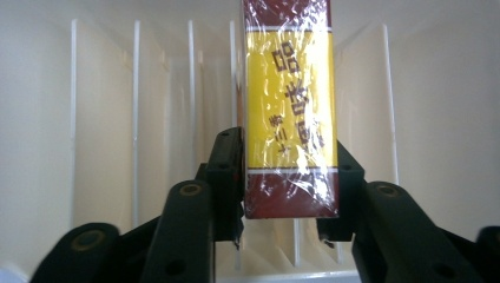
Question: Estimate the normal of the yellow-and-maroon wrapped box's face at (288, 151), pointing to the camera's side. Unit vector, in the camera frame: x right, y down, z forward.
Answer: (-0.07, 0.06, -1.00)

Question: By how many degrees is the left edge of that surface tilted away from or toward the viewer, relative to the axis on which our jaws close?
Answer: Away by 4 degrees

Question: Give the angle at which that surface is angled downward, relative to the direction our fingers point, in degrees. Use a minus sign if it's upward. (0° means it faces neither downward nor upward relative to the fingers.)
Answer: -14

